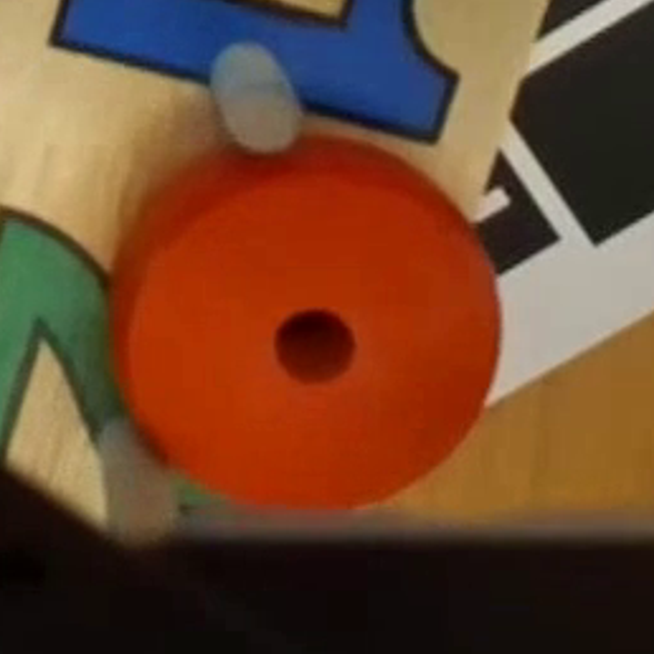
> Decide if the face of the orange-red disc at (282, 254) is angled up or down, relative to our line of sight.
down
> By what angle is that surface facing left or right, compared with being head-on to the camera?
right by 10°
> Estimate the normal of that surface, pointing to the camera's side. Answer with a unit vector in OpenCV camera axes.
(0.18, 0.43, -0.88)
